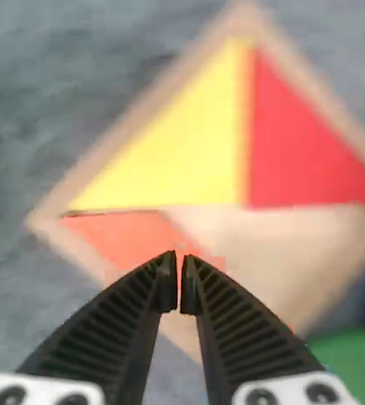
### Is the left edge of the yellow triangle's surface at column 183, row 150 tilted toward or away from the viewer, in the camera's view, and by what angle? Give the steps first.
Normal (right, down, forward): x=0.04, y=0.08, z=-1.00
Result: Toward the viewer by 2 degrees.

